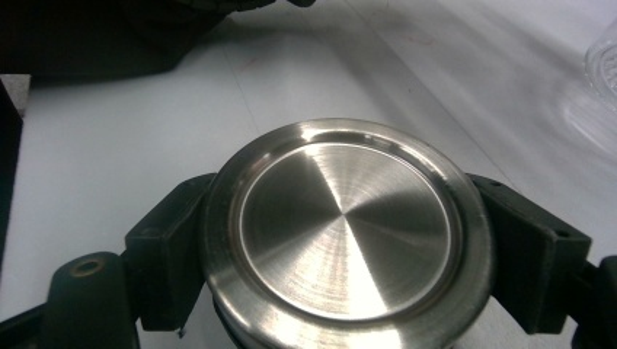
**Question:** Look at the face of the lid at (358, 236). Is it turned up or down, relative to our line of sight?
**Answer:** up

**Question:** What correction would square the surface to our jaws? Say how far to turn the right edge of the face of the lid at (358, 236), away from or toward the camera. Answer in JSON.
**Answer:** {"turn": "away", "degrees": 1}

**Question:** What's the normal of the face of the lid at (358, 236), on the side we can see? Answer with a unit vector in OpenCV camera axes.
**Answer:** [-0.01, -0.53, -0.85]

